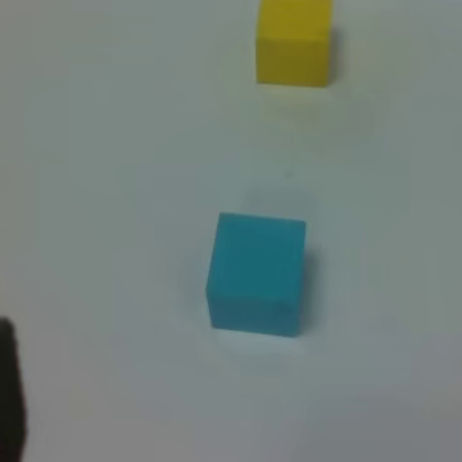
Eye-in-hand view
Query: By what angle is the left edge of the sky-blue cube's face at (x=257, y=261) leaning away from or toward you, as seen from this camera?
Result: 4 deg away.
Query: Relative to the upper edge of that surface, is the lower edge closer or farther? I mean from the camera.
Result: Closer.
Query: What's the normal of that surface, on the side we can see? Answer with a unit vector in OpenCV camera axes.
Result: x=-0.09, y=-0.46, z=-0.88
